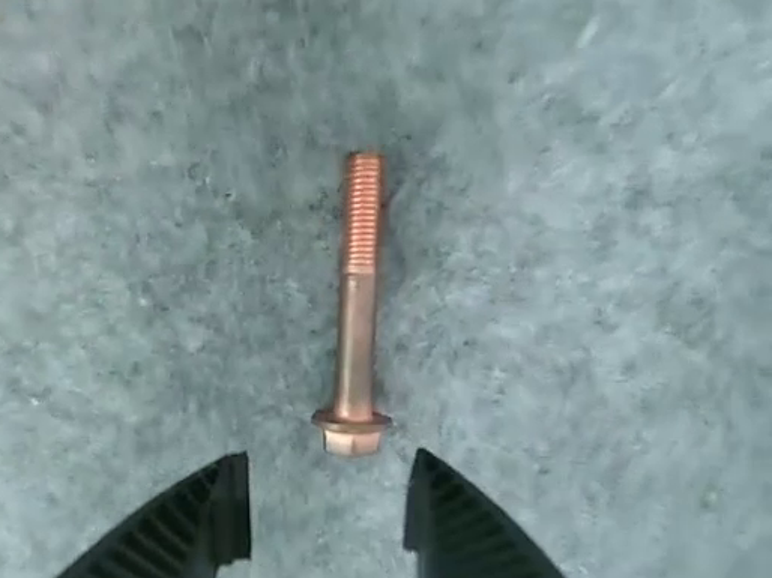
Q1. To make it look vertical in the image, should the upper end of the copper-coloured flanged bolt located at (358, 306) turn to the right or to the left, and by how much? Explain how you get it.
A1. Ends: upper (366, 152); lower (351, 454)
Result: turn it to the left by 3 degrees

